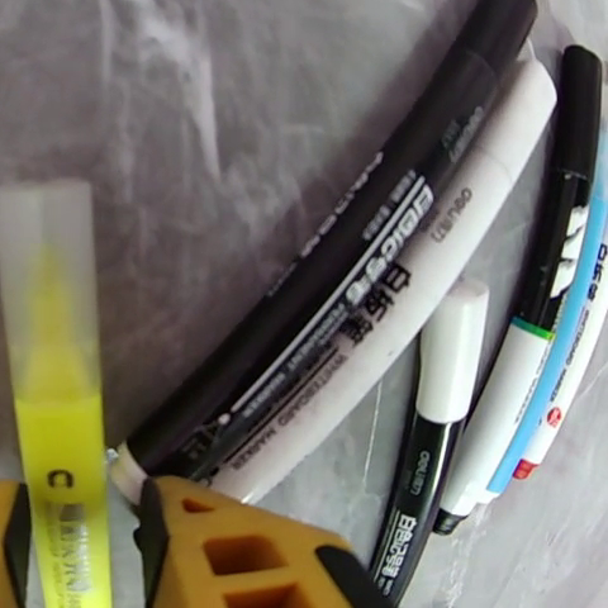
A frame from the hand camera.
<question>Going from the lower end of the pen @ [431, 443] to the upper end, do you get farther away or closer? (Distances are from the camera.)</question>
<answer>closer</answer>
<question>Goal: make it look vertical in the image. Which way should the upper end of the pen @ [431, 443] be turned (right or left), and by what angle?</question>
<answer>turn it left by 15°</answer>
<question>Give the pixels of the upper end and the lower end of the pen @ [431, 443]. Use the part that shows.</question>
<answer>[460, 279] and [376, 599]</answer>
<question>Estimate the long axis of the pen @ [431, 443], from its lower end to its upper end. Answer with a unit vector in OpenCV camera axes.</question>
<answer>[0.01, -0.93, -0.37]</answer>
